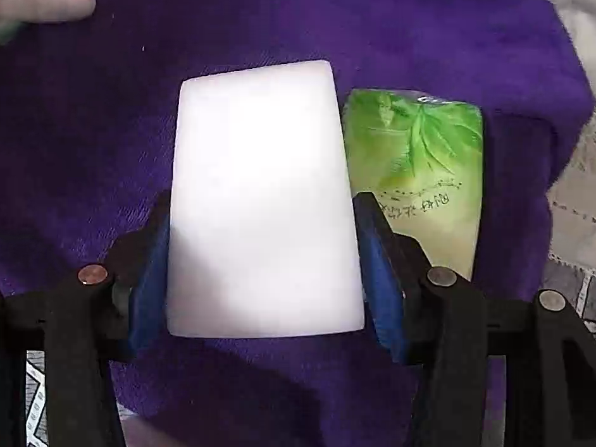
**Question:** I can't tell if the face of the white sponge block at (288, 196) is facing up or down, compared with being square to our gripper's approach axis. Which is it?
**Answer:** Up

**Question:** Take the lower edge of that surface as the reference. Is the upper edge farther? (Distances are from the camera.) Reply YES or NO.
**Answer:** YES

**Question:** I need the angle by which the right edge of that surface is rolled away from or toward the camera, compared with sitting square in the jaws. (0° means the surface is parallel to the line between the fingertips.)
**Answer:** 0 deg

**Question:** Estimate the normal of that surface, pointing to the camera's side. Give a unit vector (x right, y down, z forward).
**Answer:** x=0.07, y=-0.21, z=-0.97

